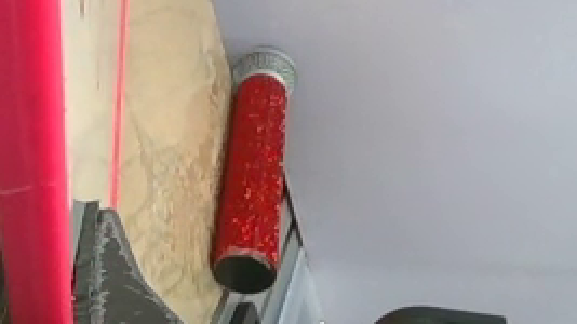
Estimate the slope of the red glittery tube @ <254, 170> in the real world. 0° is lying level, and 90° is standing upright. 1 degree
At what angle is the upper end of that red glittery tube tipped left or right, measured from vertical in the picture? right by 6 degrees
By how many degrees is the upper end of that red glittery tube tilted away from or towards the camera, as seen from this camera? away from the camera by 49 degrees
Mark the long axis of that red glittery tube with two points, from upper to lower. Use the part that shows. <267, 49> and <240, 292>
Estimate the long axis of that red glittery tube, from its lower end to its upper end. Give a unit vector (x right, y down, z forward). x=0.05, y=-0.67, z=0.74
